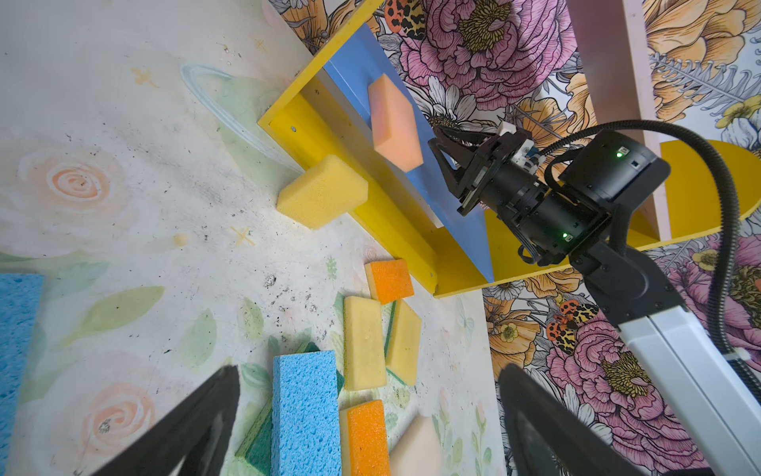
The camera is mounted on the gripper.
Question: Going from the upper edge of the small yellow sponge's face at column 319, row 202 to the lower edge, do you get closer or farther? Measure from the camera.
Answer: farther

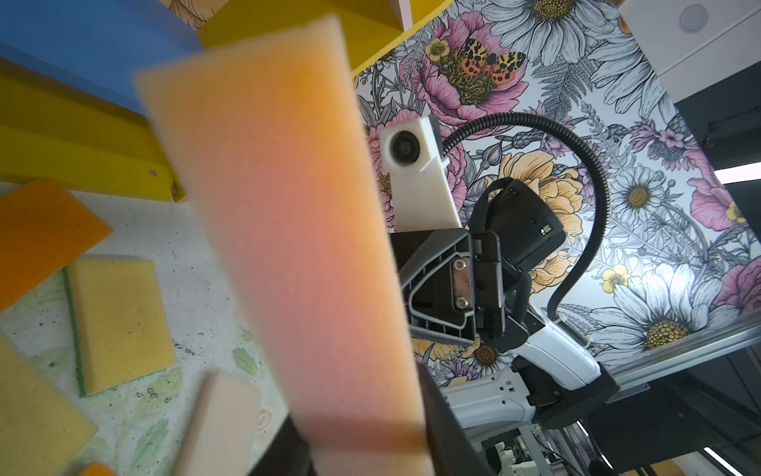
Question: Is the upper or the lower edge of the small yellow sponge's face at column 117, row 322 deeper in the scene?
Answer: upper

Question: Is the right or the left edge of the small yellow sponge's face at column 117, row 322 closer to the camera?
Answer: left

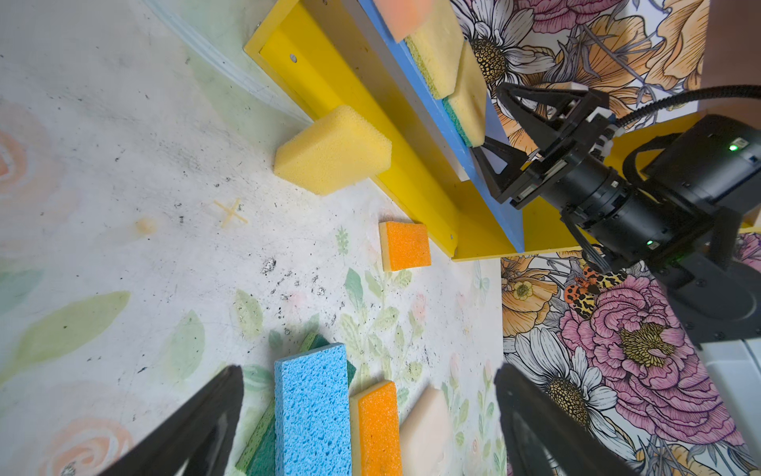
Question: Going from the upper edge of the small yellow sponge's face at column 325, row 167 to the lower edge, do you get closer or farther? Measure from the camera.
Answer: farther

